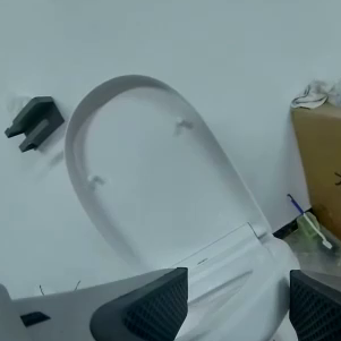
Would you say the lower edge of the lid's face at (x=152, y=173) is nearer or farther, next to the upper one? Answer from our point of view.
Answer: farther
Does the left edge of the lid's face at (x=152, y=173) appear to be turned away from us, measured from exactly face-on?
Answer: yes
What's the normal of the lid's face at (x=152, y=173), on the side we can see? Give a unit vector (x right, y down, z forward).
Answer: x=-0.12, y=0.18, z=-0.98
